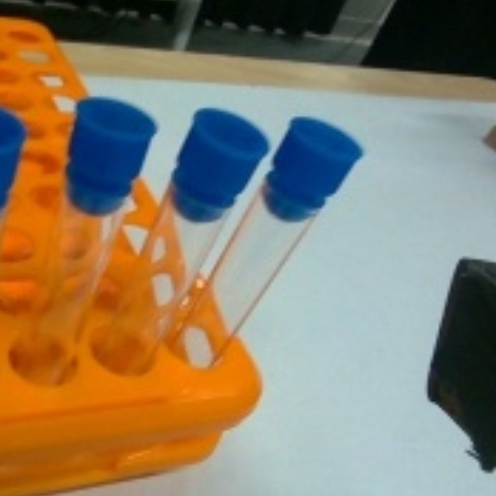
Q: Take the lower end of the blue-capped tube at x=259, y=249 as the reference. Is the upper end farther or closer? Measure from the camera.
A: Closer.
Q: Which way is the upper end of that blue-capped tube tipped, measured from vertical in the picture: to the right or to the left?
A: To the right.
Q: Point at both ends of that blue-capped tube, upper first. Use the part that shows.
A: x=337, y=129 and x=186, y=361
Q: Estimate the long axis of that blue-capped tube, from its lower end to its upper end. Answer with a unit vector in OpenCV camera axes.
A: x=0.43, y=-0.71, z=-0.55
